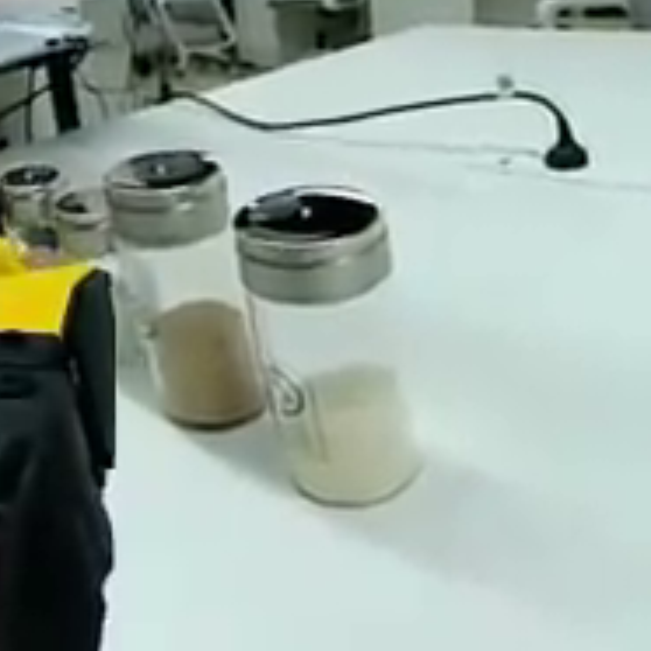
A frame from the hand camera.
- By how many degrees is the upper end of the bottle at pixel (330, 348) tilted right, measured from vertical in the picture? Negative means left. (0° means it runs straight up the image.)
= -8
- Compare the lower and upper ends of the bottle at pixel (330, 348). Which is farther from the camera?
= lower
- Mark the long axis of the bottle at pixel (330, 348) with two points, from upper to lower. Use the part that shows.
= (312, 186) and (356, 506)
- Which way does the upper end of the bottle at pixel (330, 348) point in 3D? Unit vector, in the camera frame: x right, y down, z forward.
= [-0.09, -0.86, -0.50]
